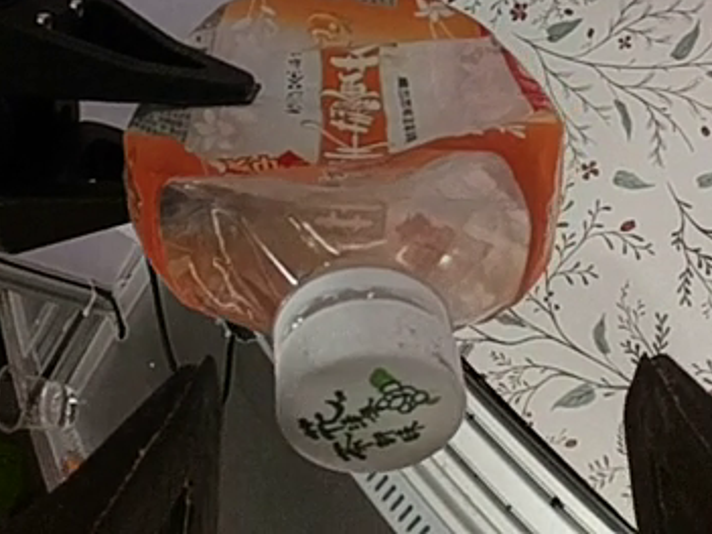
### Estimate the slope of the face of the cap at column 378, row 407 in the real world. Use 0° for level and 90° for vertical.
60 deg.

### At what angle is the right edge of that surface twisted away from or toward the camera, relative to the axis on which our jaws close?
Away from the camera by 7 deg.

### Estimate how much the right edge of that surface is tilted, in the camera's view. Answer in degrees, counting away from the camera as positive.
6

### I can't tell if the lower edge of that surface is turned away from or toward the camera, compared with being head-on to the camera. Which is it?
Away from the camera.

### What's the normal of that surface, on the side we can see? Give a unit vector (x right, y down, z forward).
[0.05, 0.51, -0.86]

